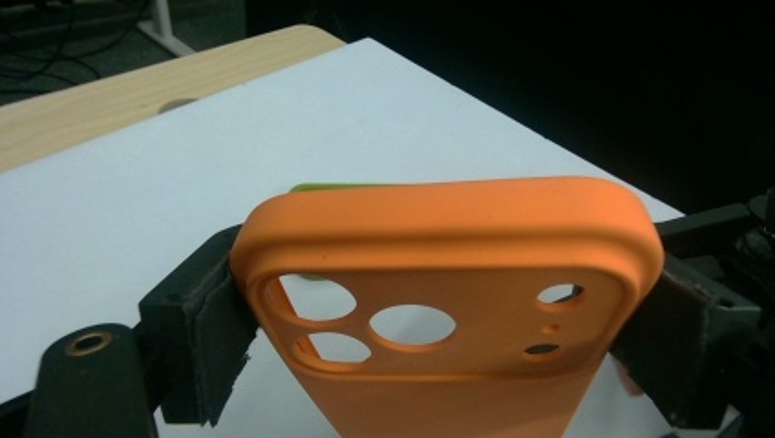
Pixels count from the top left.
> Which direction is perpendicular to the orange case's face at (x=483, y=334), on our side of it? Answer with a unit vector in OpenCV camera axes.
x=-0.06, y=0.68, z=-0.73
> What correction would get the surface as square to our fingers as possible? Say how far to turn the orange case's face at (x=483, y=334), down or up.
turn it 26° up
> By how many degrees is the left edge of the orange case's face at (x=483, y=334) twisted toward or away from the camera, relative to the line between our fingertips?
3° away
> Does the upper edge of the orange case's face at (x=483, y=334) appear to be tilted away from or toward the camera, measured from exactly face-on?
toward
